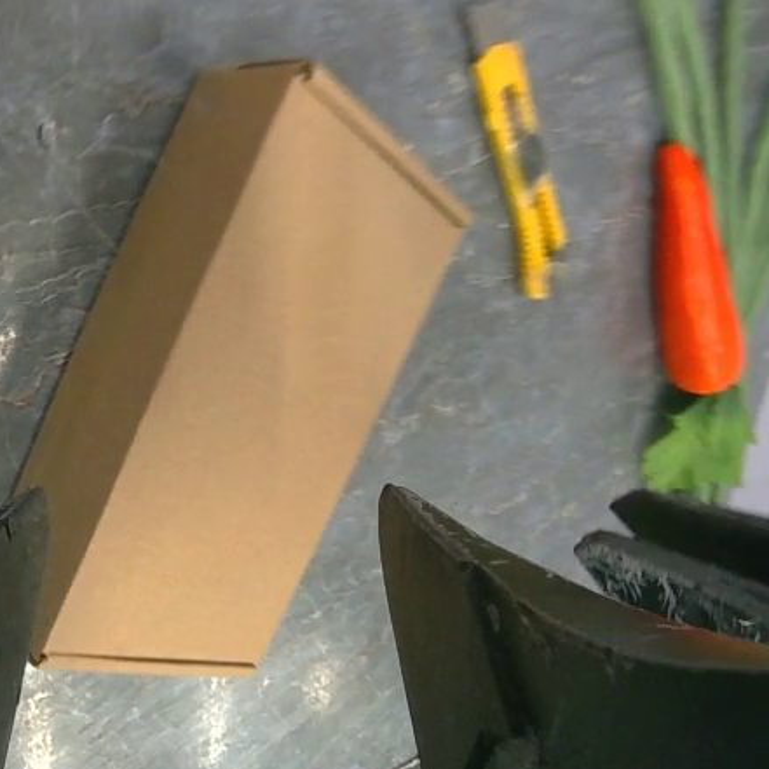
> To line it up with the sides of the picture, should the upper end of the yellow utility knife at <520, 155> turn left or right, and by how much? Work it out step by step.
Ends: upper <482, 2>; lower <555, 295>
Result: Turn it right by 14 degrees
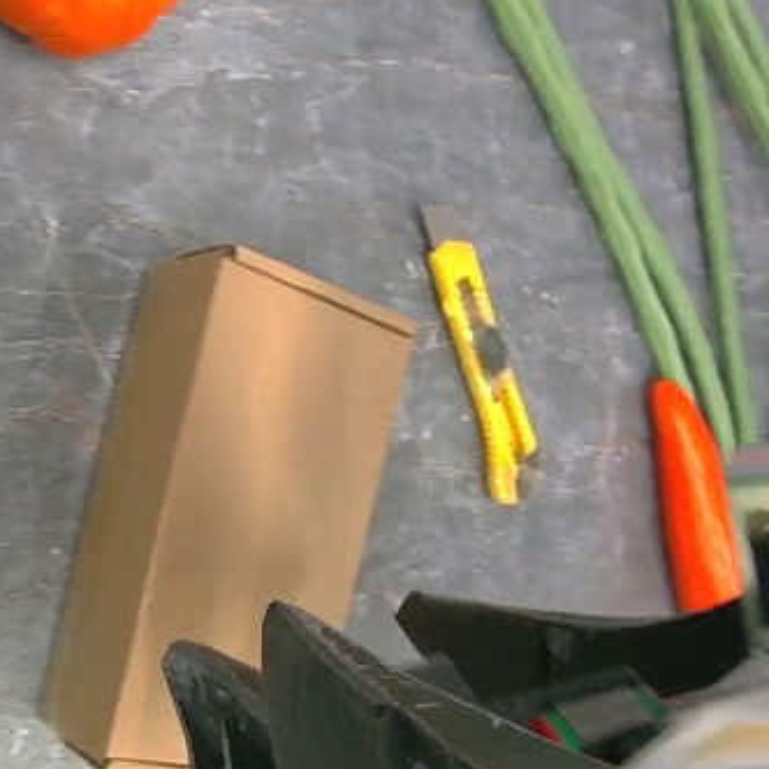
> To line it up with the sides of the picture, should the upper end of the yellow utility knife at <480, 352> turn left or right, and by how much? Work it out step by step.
Ends: upper <435, 202>; lower <524, 501>
Result: Turn it right by 17 degrees
